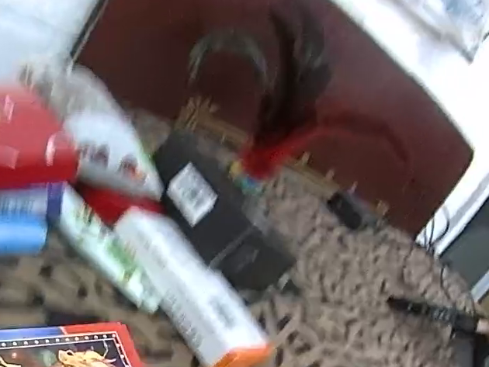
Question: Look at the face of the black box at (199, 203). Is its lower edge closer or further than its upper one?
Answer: Closer.

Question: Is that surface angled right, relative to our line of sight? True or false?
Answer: False.

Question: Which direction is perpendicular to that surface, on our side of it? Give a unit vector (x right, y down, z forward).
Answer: [-0.39, -0.30, -0.87]

